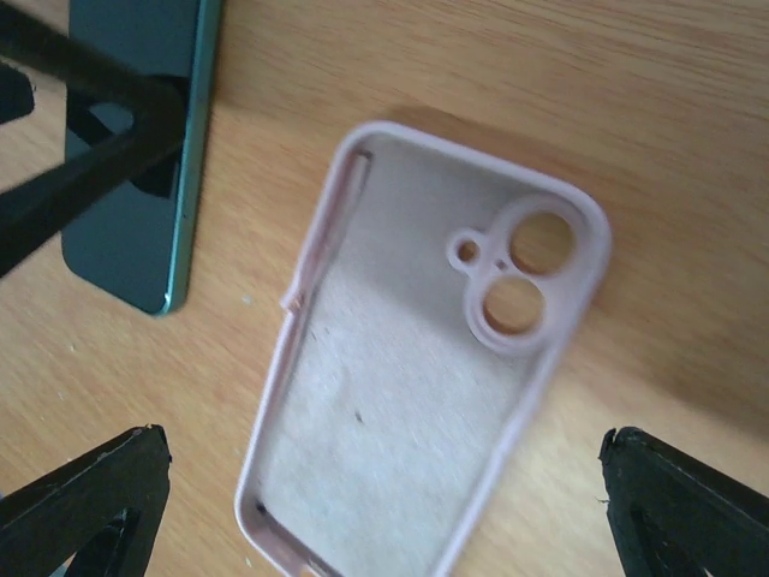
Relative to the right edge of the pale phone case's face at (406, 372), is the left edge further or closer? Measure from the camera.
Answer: further
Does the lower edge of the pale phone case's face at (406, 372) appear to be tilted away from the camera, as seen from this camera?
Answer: yes
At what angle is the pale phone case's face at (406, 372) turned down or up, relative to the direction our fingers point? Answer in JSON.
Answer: {"direction": "up", "degrees": 17}
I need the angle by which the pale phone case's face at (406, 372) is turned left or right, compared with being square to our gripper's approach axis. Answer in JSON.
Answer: {"direction": "left", "degrees": 27}
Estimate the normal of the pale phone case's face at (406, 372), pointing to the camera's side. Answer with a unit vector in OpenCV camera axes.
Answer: [-0.44, 0.14, -0.89]
